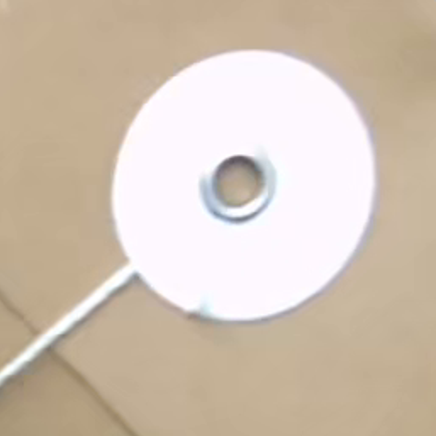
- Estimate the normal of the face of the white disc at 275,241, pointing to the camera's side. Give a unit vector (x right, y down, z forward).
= (-0.03, 0.06, -1.00)
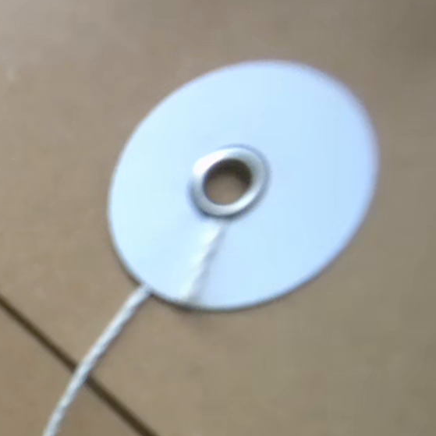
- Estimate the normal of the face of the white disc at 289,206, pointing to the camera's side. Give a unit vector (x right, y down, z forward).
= (0.02, -0.14, -0.99)
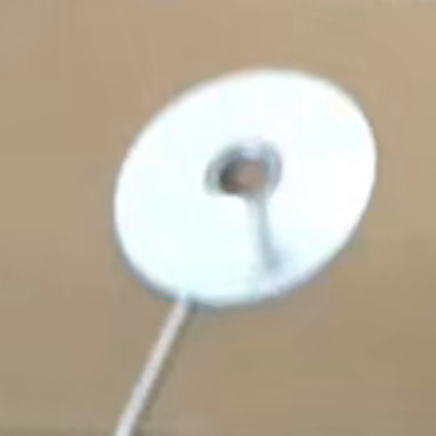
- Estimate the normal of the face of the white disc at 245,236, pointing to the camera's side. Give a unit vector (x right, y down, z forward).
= (-0.26, -0.41, -0.88)
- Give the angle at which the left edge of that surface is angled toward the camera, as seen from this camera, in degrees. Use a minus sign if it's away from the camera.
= -15
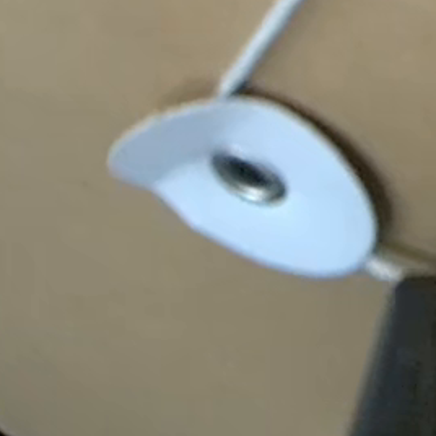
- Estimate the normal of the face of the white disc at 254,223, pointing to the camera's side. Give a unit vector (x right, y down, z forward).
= (-0.44, 0.78, -0.44)
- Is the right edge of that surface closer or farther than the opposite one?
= Closer
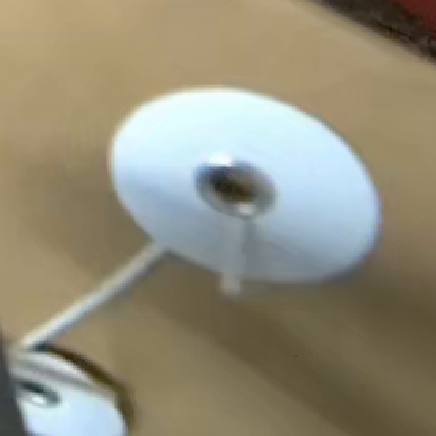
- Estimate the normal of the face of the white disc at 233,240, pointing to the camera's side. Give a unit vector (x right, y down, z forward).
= (-0.34, 0.72, -0.60)
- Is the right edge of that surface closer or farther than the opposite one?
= Closer
